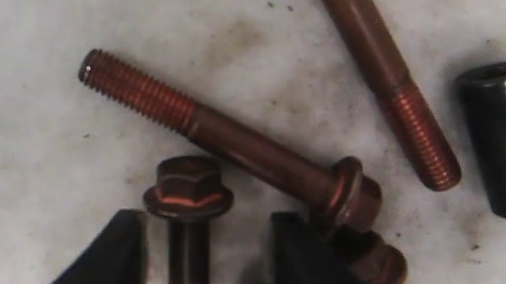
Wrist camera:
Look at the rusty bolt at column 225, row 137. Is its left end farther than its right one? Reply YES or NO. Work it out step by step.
Ends: left column 83, row 62; right column 375, row 216
Axis, right to left (right, down, forward): x=-0.87, y=-0.46, z=-0.18
Result: NO
